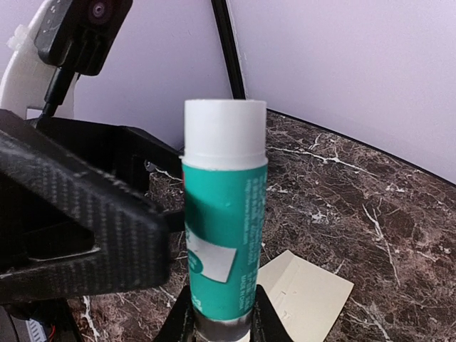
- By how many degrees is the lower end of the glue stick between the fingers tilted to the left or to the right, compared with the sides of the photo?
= Right by 1 deg
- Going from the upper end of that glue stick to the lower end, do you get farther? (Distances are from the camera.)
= Yes
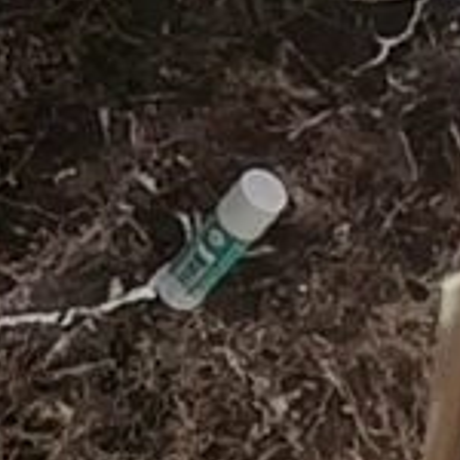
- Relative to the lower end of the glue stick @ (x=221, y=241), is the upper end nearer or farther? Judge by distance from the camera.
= Nearer
